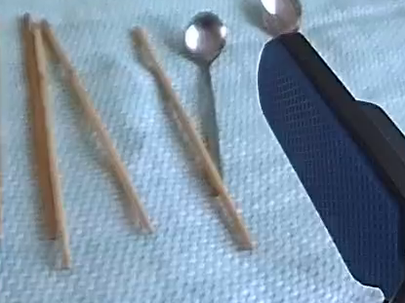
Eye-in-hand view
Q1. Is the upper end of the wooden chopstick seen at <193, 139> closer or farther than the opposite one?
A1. farther

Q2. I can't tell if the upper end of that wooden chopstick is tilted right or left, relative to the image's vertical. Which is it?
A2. left

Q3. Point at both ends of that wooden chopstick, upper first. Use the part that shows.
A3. <132, 28> and <251, 249>

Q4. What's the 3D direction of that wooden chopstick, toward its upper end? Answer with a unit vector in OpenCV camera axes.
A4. (-0.41, -0.74, 0.54)

